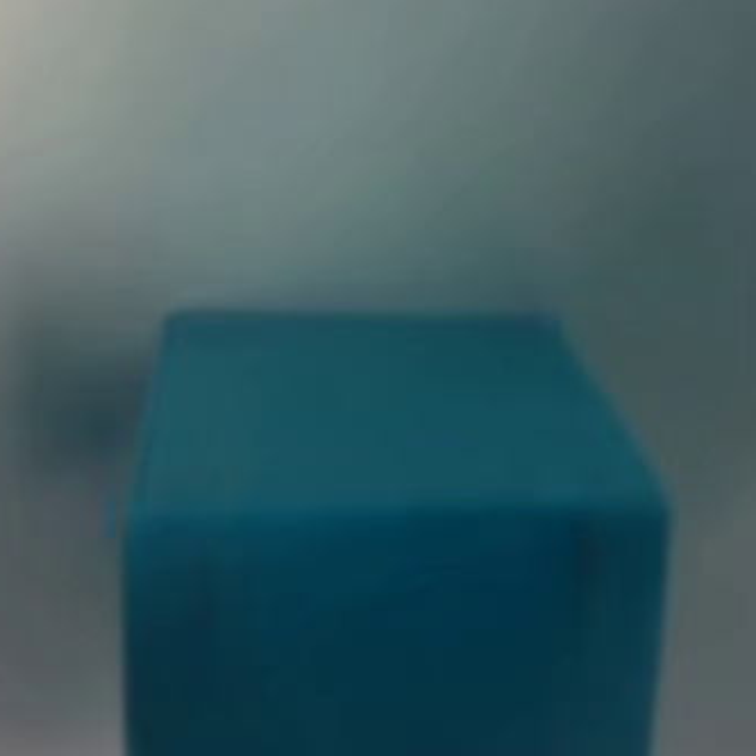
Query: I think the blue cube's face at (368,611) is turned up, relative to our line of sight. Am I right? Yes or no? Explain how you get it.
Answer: Normal (right, down, forward): (0.12, 0.32, -0.94)
Result: No
